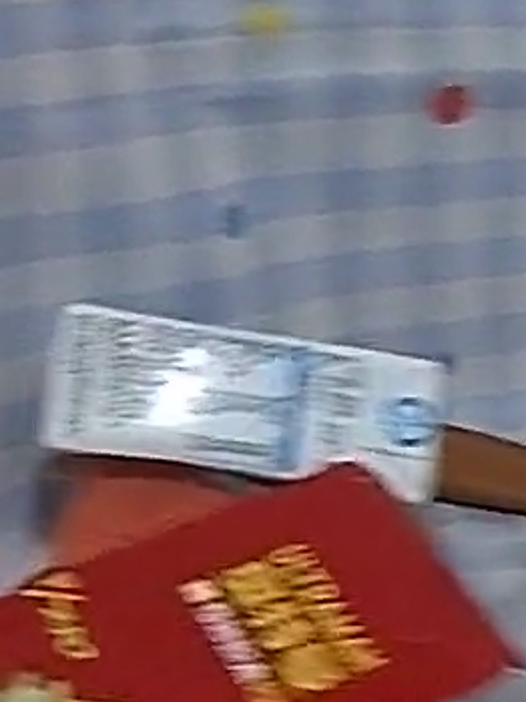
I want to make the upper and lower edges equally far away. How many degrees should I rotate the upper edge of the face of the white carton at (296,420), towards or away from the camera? turn it 8° towards the camera
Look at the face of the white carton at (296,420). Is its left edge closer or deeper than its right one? closer
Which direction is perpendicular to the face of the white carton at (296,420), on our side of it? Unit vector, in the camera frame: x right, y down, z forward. x=0.22, y=-0.19, z=-0.96
